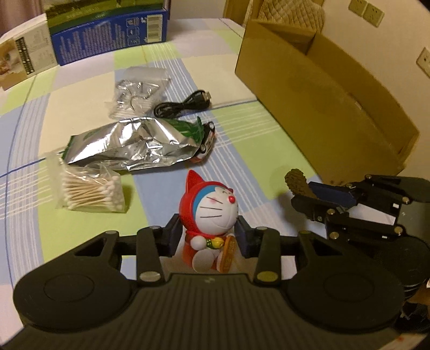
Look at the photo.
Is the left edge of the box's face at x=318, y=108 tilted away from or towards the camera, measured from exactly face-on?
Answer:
away
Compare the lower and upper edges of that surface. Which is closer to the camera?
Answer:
upper
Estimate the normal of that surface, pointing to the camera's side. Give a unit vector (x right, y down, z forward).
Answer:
[-0.88, 0.34, -0.32]
